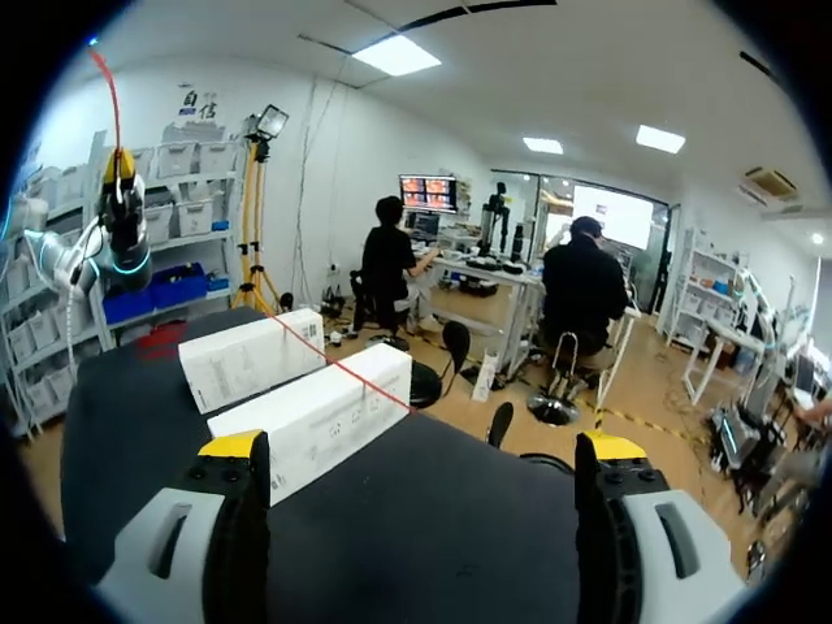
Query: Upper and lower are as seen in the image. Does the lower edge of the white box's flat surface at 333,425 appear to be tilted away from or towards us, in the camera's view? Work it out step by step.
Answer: Normal (right, down, forward): (0.79, 0.25, -0.56)
Result: Away
